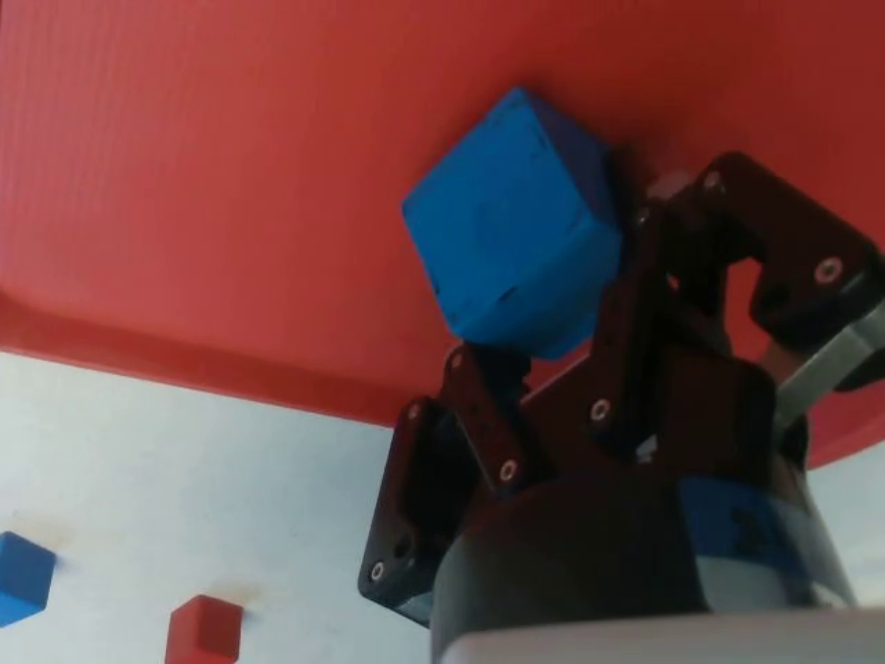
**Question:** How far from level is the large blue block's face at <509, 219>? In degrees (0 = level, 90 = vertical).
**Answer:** 76 deg

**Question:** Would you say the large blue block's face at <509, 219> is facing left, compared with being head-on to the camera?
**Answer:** Yes

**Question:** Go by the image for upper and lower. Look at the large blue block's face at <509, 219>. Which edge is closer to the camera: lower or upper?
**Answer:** Lower

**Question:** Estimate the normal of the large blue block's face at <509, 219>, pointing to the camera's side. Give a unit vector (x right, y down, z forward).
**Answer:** (-0.69, -0.23, -0.69)

